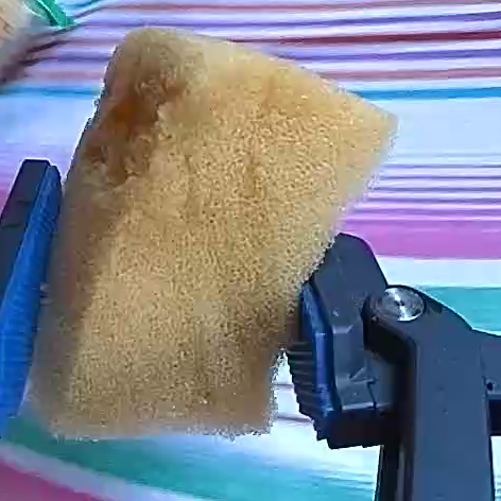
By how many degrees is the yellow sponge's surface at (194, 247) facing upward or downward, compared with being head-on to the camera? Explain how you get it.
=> Normal (right, down, forward): (-0.21, -0.03, -0.98)
Result: 2 degrees up
